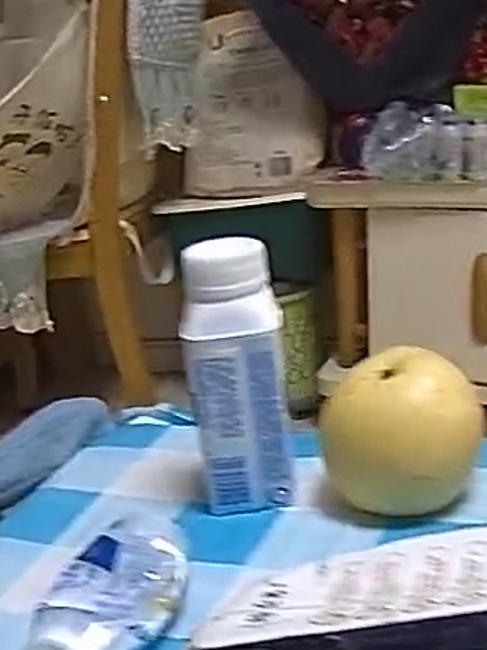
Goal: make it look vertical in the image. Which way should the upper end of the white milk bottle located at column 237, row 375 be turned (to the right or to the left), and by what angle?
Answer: Turn it to the right by 6 degrees.
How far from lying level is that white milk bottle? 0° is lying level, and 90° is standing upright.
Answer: 86 degrees.
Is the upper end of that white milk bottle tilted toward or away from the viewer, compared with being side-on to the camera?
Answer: Toward the viewer.
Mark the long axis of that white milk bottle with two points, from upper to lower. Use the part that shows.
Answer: column 224, row 237 and column 254, row 512
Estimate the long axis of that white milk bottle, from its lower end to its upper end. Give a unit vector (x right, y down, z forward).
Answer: [-0.11, -0.97, -0.24]
